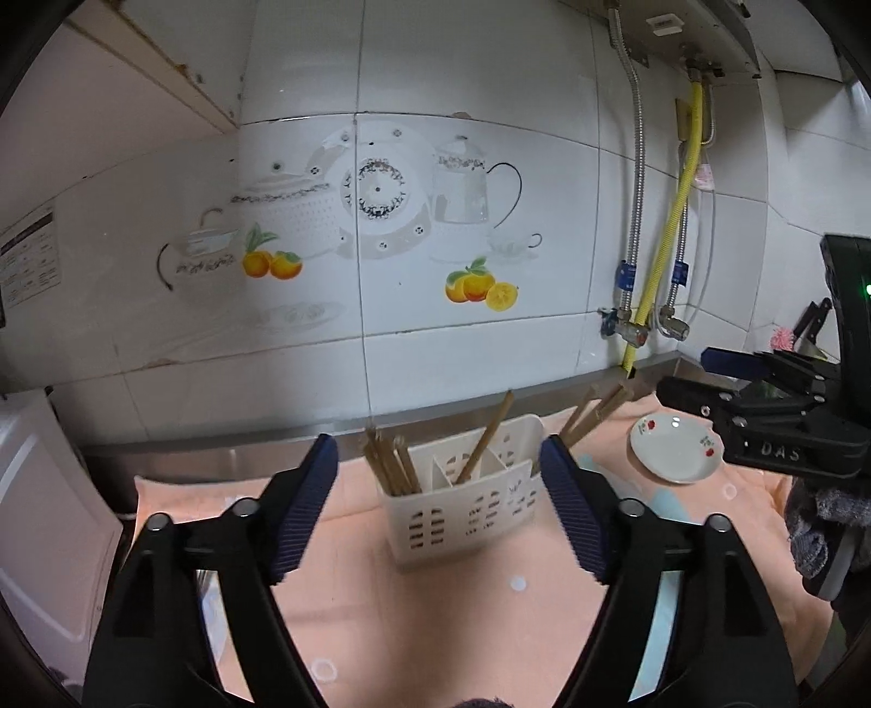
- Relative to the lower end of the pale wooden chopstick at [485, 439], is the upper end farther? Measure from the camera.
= No.
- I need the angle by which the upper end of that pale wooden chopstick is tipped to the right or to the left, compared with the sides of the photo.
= Right by 31°.
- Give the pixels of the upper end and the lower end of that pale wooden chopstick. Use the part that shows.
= [513, 391] and [457, 486]
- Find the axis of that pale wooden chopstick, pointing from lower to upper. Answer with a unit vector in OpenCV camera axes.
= [0.38, -0.86, -0.33]
